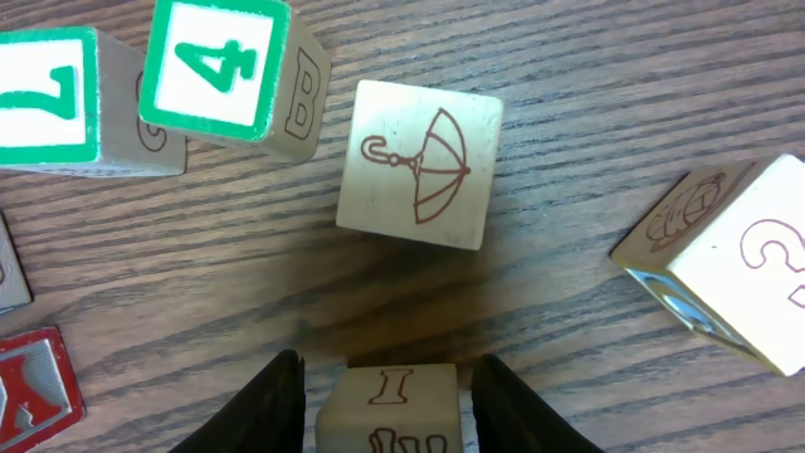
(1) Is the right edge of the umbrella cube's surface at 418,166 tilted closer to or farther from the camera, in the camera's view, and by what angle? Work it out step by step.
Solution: Normal (right, down, forward): x=-0.09, y=0.02, z=-1.00
Result: Closer to the camera by 3 degrees.
